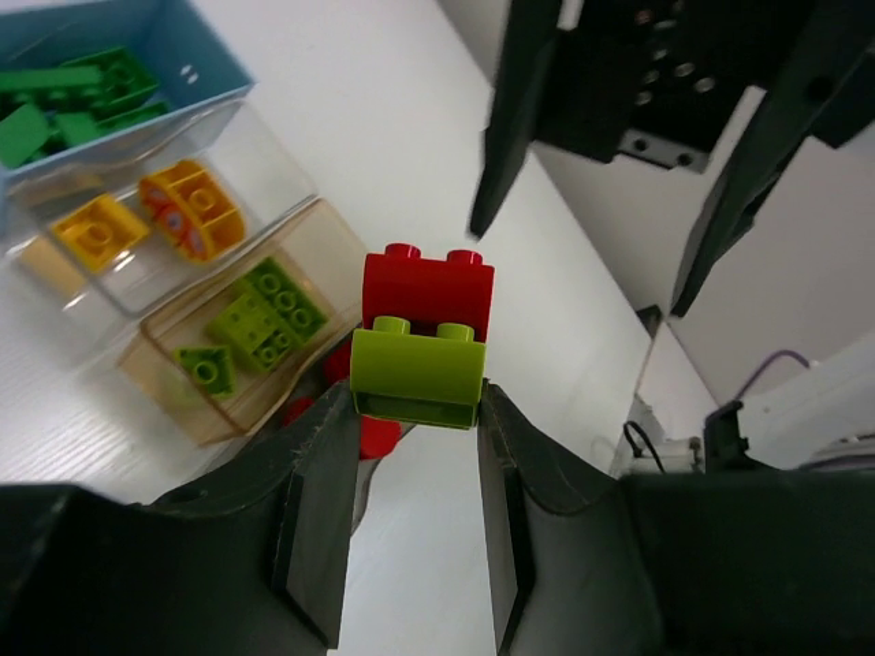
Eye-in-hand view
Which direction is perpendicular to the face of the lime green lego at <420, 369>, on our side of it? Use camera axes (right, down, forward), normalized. x=-0.08, y=0.09, z=-0.99
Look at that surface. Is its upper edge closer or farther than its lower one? closer
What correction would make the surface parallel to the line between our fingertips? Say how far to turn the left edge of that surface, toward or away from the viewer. turn it 4 degrees toward the viewer
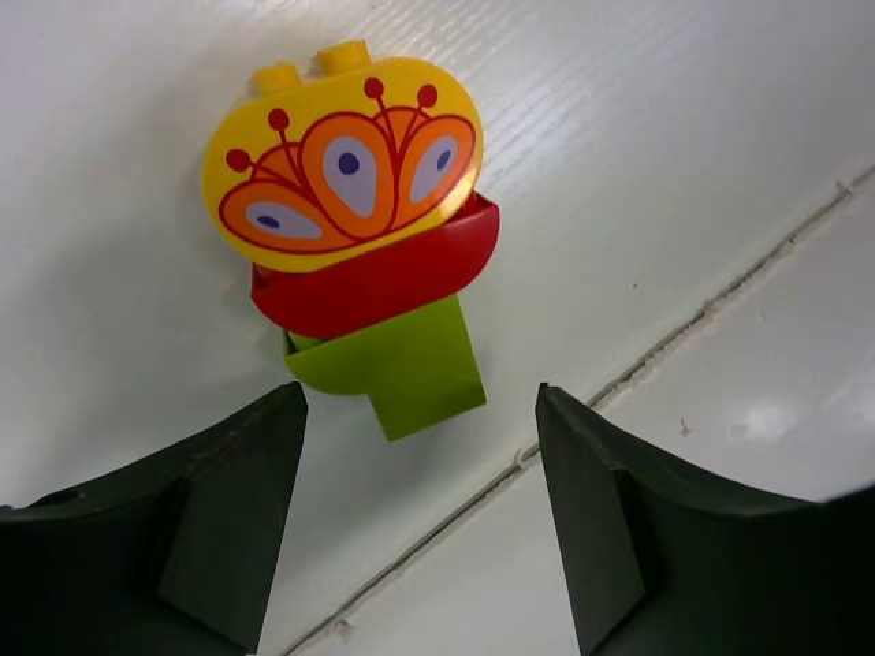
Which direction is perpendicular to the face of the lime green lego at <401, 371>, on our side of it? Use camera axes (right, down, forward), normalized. x=0.27, y=0.44, z=-0.86
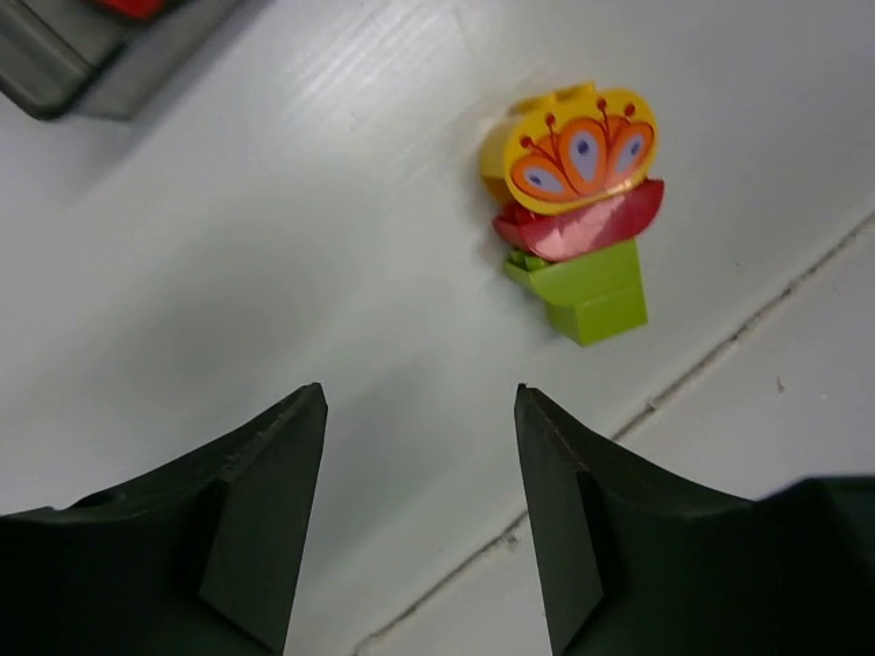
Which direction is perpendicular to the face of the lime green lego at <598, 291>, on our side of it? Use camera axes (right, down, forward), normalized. x=0.19, y=0.30, z=-0.93
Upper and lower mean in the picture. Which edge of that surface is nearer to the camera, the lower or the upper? the upper edge
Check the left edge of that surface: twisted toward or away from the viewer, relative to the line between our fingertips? toward the viewer
